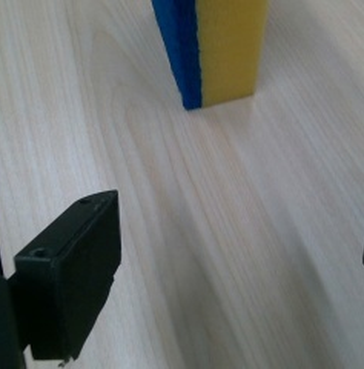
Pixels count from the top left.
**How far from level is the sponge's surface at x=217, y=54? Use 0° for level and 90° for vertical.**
89°

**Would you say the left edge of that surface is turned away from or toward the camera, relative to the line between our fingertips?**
Toward the camera

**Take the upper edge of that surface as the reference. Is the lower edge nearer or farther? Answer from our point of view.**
Farther

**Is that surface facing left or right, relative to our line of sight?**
Right

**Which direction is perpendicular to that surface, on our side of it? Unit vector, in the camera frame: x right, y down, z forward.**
[0.25, 0.89, -0.38]

